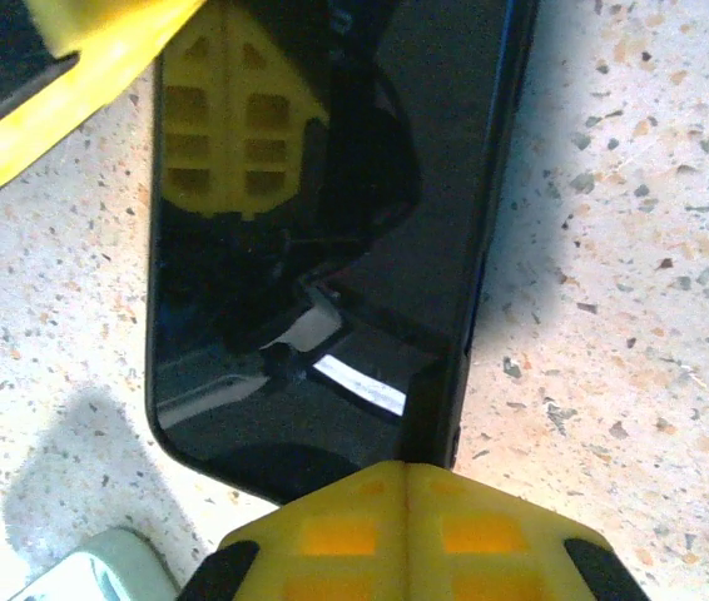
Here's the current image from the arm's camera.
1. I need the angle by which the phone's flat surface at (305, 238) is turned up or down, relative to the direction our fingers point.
16° up
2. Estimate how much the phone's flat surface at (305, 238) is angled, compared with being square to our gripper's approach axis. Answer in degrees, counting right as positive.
-19
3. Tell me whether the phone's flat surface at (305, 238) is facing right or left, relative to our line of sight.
Left
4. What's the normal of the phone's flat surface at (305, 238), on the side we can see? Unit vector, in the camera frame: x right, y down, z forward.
x=-0.42, y=0.16, z=-0.90
